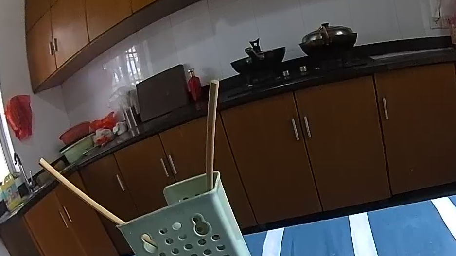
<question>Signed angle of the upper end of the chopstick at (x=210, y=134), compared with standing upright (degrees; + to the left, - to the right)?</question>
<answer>-18</answer>
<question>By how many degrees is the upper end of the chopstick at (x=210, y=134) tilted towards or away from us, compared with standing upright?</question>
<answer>27 degrees towards.</answer>
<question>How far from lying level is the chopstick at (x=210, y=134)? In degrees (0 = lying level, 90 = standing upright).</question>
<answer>59 degrees.</answer>
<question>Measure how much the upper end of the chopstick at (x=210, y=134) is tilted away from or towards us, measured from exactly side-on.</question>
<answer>36 degrees towards.</answer>
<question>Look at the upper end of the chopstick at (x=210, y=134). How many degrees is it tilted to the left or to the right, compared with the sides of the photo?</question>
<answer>2 degrees right.</answer>
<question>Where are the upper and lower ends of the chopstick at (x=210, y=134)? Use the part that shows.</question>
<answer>(x=214, y=79) and (x=210, y=189)</answer>
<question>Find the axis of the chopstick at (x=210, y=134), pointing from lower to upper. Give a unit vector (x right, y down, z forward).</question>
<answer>x=0.06, y=-0.83, z=-0.55</answer>
